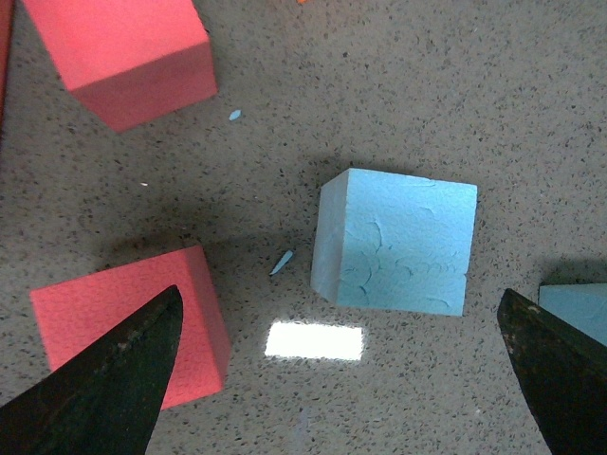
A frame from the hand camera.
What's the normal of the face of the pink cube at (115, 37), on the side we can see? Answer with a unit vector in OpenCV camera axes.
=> [0.17, -0.03, -0.98]
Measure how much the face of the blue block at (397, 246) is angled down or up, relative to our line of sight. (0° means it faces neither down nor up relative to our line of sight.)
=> 0 degrees
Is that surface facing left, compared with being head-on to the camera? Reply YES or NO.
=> NO
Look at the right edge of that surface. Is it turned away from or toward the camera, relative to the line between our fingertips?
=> away
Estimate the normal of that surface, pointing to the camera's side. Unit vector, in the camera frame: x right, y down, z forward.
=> [0.17, -0.05, -0.98]
